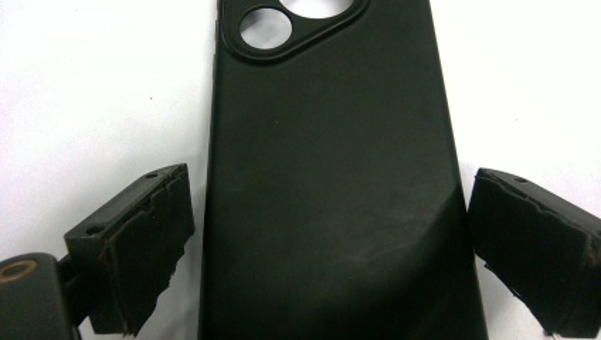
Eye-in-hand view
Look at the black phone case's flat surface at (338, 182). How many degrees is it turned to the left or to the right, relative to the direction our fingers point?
2° left.
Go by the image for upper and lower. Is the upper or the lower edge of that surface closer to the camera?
Lower.
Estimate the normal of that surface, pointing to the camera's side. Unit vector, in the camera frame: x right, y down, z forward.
(-0.03, -0.25, -0.97)
